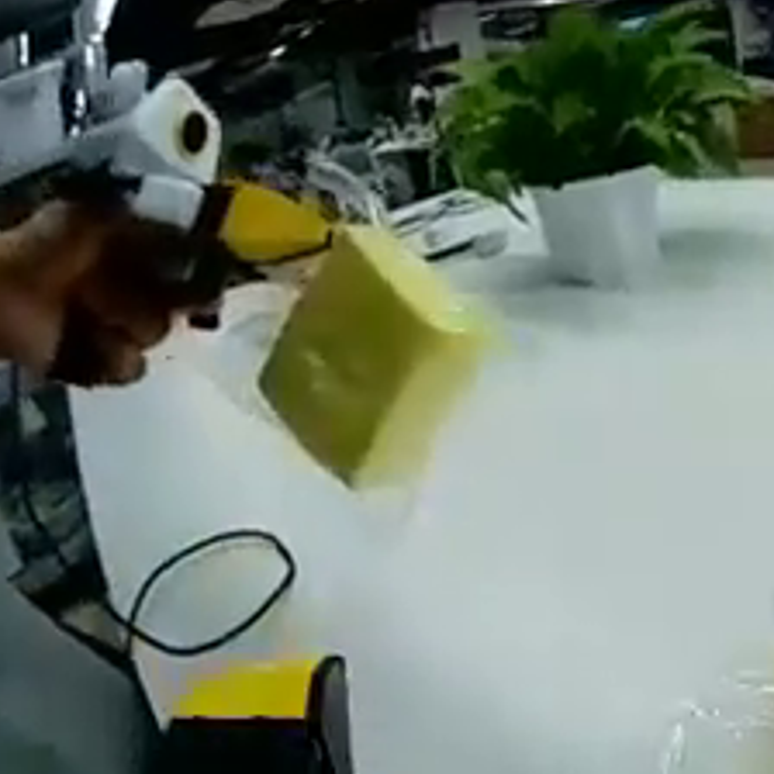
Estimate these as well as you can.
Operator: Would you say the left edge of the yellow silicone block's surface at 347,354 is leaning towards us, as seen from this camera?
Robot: no
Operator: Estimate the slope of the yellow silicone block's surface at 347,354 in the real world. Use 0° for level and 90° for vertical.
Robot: 58°
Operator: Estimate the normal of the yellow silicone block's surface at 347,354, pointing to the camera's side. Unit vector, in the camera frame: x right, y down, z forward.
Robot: (-0.62, -0.08, -0.78)
